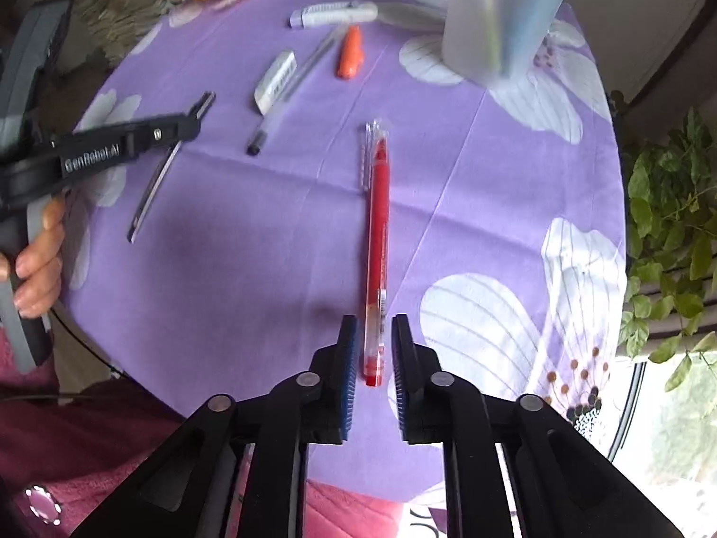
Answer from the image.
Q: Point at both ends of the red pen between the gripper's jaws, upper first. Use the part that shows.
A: (381, 121) and (373, 387)
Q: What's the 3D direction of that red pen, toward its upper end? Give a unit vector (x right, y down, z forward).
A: x=0.04, y=-0.98, z=0.17
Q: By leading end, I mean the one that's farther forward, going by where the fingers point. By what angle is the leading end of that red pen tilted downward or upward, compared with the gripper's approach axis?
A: Up by 61°.
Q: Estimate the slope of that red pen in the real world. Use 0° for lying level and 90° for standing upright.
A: 1°.
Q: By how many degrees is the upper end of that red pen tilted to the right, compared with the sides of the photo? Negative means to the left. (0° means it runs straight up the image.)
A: 2
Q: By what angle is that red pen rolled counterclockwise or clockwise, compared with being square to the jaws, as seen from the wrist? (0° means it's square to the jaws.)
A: CW by 2°.
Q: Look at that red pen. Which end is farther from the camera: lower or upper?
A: Upper.
